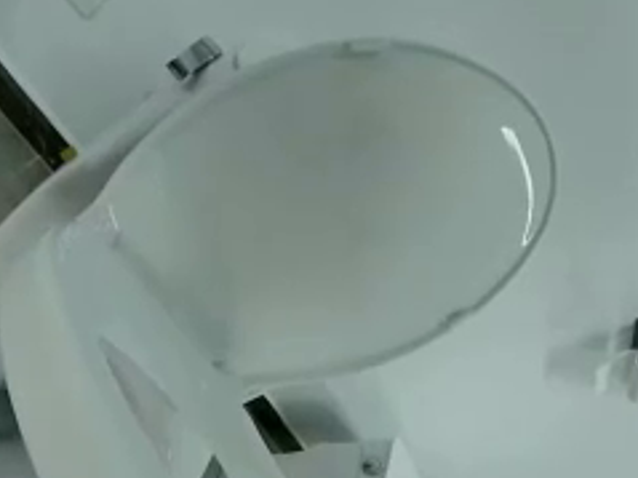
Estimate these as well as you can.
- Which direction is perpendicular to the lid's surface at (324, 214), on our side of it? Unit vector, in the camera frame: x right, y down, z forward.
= (0.02, 0.48, -0.88)
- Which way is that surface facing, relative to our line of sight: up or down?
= Down.
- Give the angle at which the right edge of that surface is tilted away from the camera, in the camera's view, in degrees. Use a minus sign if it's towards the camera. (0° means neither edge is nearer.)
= 2
